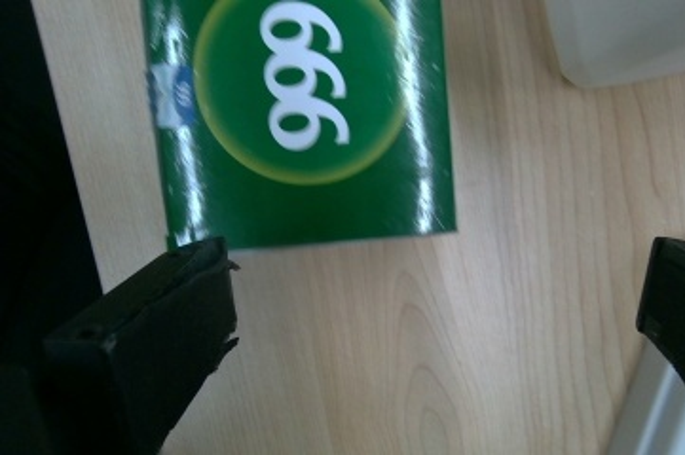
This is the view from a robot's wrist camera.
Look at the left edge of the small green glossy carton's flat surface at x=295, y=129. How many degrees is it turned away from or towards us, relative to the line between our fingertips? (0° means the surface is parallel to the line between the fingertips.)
Towards by 6°
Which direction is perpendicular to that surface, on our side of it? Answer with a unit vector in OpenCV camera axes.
(-0.03, 0.09, -1.00)
